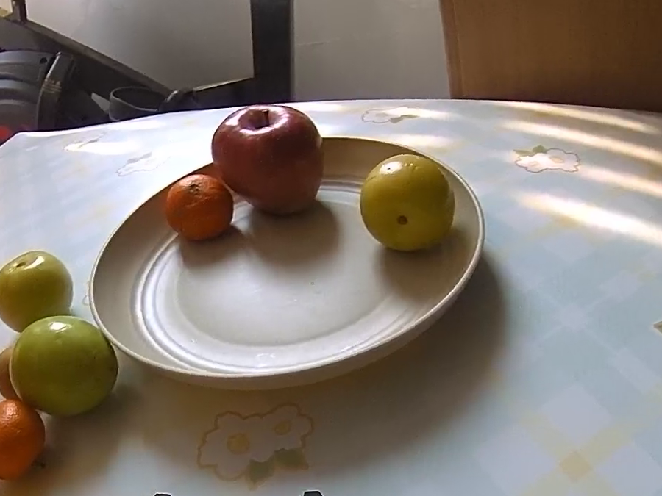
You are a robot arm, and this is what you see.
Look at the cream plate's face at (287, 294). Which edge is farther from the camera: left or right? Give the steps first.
Normal (right, down, forward): x=-0.16, y=-0.79, z=-0.59
Result: left
